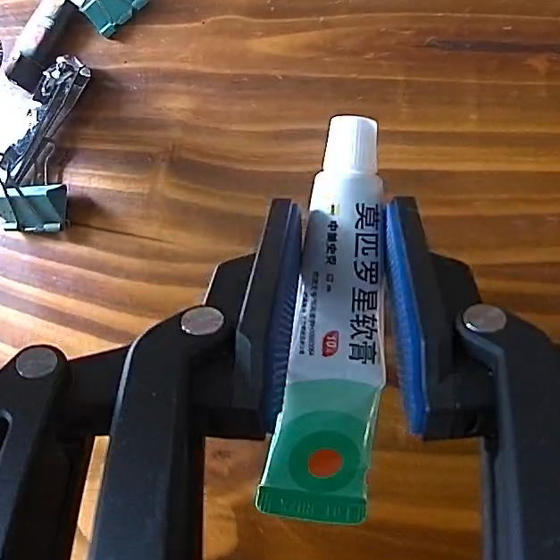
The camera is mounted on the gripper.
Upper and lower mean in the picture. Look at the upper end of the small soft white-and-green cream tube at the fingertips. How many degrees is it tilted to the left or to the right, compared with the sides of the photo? right by 4 deg
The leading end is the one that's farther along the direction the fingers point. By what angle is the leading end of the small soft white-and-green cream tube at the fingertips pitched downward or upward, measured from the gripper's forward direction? up by 29 deg
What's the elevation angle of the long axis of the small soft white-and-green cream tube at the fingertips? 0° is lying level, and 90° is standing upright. 20 deg
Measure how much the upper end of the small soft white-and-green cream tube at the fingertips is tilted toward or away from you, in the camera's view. away by 23 deg
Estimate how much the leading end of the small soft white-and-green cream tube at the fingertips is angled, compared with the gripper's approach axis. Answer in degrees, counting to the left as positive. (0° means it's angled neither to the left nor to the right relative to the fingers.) -4
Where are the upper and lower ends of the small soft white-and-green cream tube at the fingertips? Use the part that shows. [351, 116] and [321, 522]
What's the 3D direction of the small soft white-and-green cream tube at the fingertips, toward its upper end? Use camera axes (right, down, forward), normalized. x=0.13, y=-0.91, z=0.40
